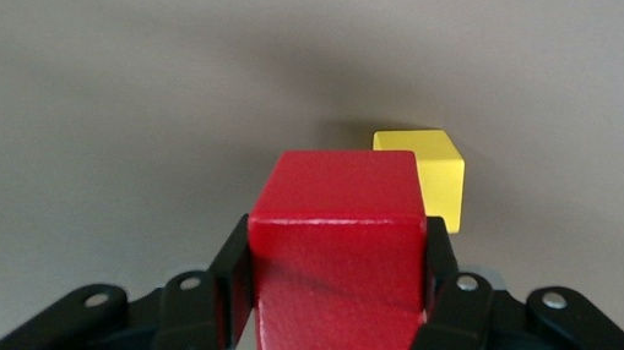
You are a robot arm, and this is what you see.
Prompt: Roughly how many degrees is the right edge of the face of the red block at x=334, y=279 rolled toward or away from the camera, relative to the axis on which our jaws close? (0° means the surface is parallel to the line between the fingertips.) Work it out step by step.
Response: Normal (right, down, forward): x=-0.12, y=0.36, z=-0.92
Line between the fingertips: x=0.99, y=0.00, z=-0.13
Result: 0 degrees

